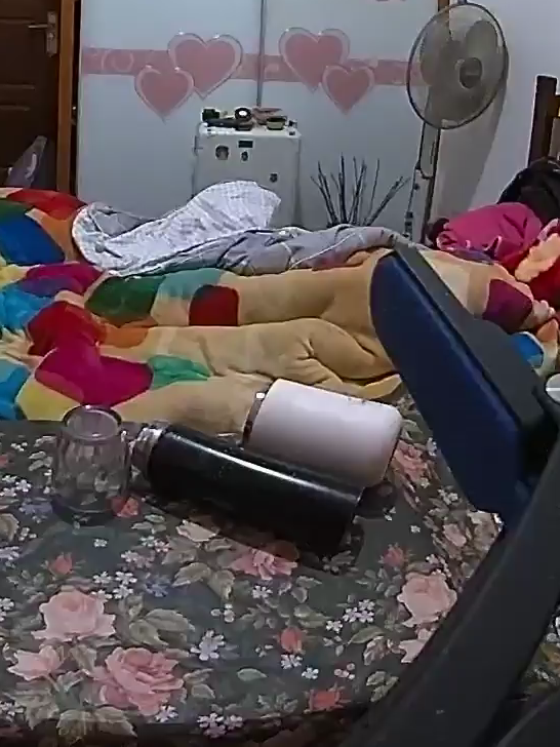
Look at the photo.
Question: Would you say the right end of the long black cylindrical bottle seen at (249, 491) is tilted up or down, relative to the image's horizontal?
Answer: down

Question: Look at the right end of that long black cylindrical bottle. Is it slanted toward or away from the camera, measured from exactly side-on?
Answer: toward the camera

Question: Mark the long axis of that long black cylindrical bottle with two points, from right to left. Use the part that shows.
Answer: (352, 526) and (147, 449)

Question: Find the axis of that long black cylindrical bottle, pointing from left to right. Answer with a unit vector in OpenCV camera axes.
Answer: [0.92, 0.31, -0.24]

